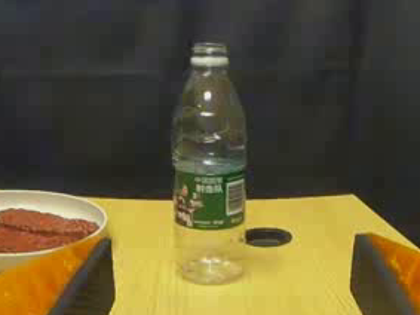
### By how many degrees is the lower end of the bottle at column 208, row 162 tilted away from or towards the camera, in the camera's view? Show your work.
Ends: lower column 210, row 283; upper column 208, row 42
Axis, upper to lower (right, down, forward): x=0.00, y=0.99, z=0.17
Result: 11 degrees away from the camera

